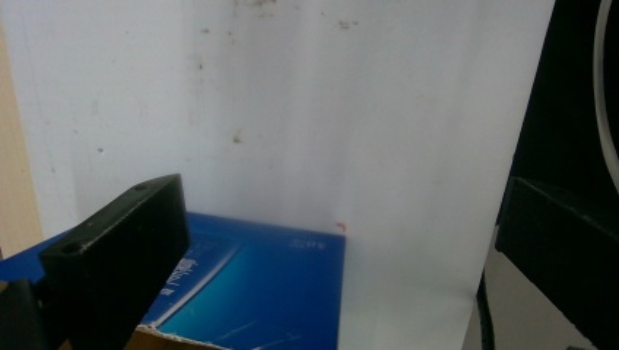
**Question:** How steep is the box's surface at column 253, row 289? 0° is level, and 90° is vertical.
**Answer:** 89 deg

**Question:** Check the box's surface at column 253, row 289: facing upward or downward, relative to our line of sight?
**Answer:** up

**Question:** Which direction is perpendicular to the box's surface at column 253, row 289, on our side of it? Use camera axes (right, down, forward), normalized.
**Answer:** [0.07, -0.95, -0.31]

